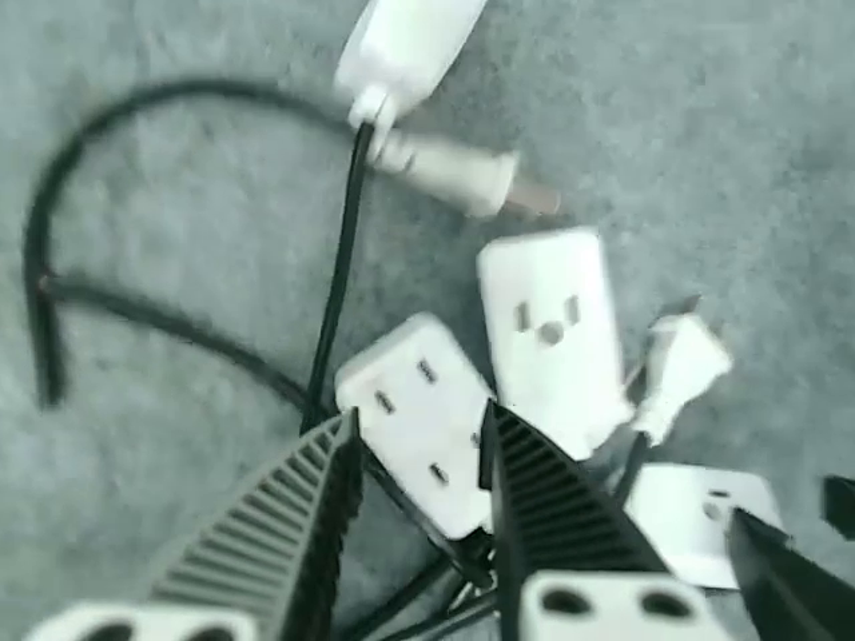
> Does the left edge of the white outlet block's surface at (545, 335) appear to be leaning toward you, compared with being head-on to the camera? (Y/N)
Y
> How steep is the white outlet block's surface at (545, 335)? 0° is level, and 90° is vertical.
7°.
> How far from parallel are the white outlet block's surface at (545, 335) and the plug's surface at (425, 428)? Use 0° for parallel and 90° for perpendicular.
6°.
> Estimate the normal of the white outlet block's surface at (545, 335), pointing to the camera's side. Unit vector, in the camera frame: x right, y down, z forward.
[0.26, -0.03, -0.97]
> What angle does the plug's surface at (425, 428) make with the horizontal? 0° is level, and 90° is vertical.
10°.
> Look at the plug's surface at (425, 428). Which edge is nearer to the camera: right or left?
The left edge.
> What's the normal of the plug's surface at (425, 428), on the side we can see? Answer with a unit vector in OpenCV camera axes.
[0.21, 0.06, -0.98]
